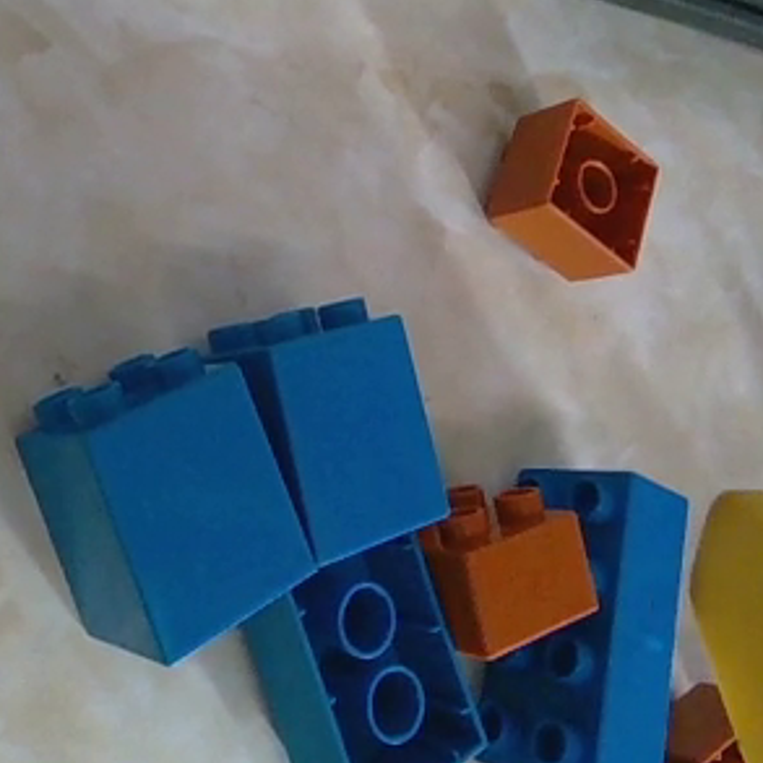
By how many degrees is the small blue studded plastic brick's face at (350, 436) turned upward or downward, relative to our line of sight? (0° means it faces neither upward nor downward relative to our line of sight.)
Up by 3°
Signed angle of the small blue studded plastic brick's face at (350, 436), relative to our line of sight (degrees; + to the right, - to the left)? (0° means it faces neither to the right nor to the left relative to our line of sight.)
38
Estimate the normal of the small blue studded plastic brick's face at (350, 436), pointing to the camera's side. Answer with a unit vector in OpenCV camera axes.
x=0.63, y=-0.08, z=-0.77
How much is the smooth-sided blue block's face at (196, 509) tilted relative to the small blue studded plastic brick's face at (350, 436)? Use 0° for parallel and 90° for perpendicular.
1°
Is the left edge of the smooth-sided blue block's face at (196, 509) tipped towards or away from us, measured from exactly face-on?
Towards
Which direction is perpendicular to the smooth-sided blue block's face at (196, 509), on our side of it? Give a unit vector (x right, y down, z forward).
x=0.62, y=-0.08, z=-0.78
